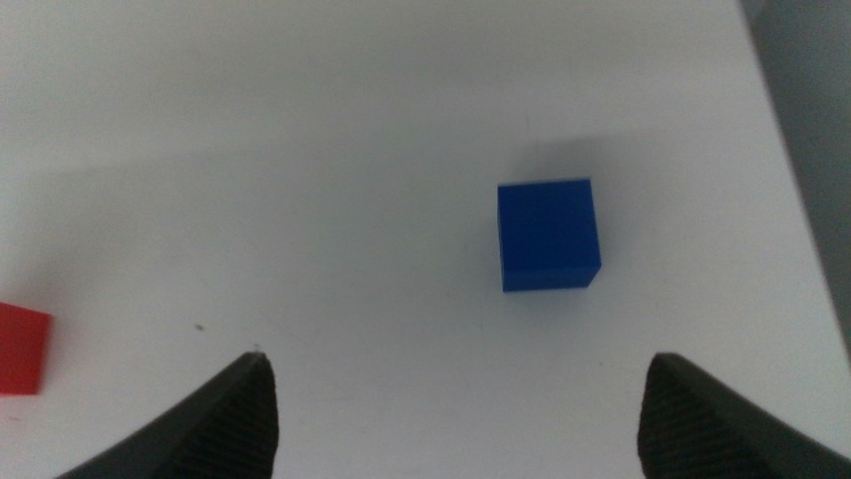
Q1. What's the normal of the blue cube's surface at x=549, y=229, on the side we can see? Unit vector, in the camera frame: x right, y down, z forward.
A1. x=-0.13, y=-0.31, z=-0.94

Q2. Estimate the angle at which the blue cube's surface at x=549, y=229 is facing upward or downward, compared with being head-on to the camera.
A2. Up by 19 deg.

